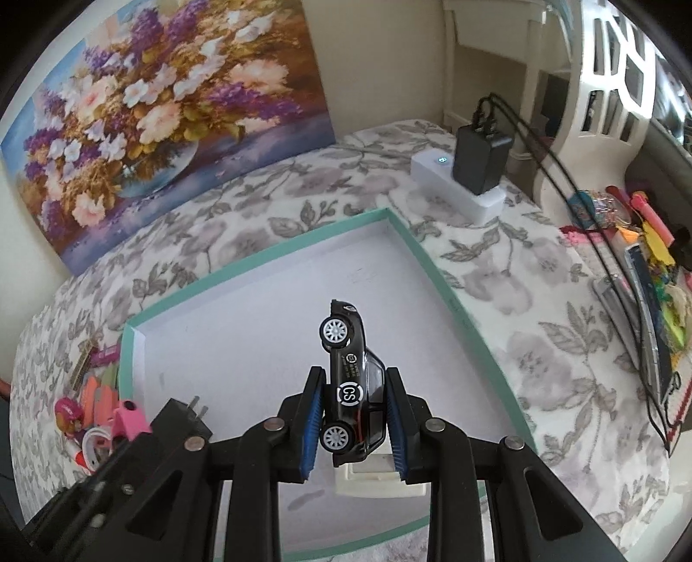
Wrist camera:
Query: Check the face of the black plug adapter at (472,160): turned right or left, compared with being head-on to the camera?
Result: left
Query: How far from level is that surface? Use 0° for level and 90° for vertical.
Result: 87 deg
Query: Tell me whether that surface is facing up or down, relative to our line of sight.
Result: down
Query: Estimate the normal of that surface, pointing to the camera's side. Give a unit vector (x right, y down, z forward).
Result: (-0.81, 0.55, -0.20)
